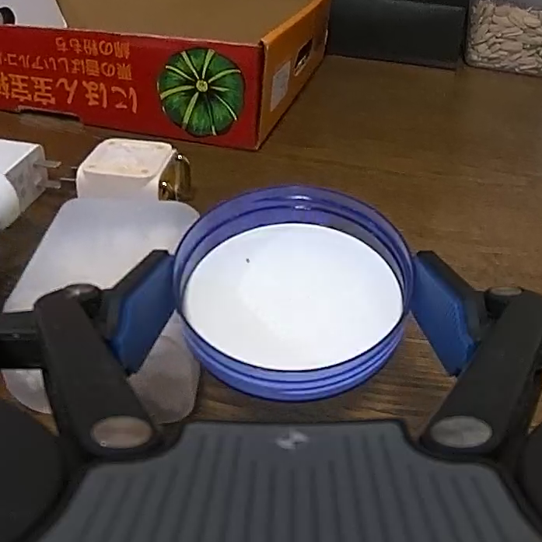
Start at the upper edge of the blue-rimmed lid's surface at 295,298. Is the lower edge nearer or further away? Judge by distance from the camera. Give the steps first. Normal (right, down, forward): (0.01, -0.58, -0.82)
Result: Nearer
